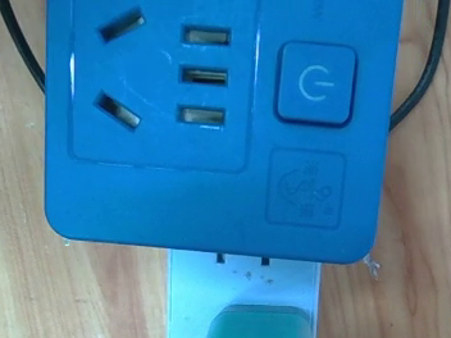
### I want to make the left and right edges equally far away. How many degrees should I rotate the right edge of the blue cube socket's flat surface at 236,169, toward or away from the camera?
Turn it away from the camera by 6°

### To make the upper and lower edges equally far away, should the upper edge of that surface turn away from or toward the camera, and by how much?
Turn it toward the camera by 2°

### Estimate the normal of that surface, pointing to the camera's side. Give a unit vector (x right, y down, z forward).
[-0.12, -0.03, -0.99]

